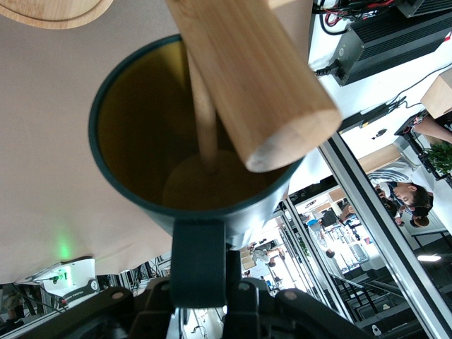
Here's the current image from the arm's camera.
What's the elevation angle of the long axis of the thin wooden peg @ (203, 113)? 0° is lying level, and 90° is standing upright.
5 degrees
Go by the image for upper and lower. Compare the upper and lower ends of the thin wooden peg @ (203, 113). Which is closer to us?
upper
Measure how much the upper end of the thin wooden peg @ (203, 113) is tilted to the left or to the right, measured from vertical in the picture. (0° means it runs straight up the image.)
left by 10 degrees
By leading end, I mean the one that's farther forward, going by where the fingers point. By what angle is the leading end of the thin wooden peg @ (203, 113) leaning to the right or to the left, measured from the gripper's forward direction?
right by 1 degree
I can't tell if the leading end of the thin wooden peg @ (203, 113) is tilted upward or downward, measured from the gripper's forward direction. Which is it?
down
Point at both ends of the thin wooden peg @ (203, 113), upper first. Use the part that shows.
(192, 48) and (213, 172)
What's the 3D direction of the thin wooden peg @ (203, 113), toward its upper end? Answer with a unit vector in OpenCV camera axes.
[-0.03, -0.46, -0.89]
